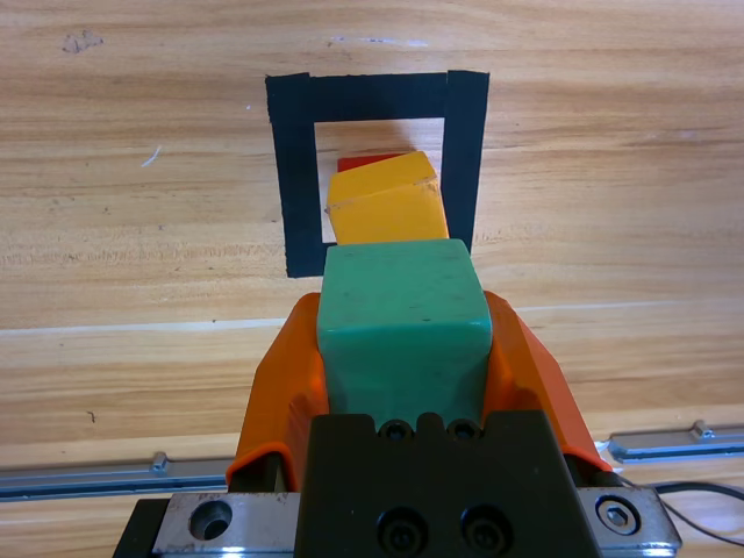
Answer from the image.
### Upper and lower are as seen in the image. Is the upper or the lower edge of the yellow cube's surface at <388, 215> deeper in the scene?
the lower edge

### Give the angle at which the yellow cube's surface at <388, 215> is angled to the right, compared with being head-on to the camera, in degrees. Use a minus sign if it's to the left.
3

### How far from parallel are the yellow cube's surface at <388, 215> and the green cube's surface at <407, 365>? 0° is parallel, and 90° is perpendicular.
9 degrees

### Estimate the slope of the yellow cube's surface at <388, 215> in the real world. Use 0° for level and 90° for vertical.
4 degrees

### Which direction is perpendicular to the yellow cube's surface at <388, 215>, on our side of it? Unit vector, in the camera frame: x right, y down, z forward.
(0.02, 0.43, -0.90)

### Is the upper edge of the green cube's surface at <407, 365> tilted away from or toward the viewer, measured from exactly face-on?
toward the viewer

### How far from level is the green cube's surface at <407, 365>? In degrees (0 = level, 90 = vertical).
6 degrees

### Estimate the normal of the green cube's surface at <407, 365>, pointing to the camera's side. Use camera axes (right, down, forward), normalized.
(0.02, 0.56, -0.83)

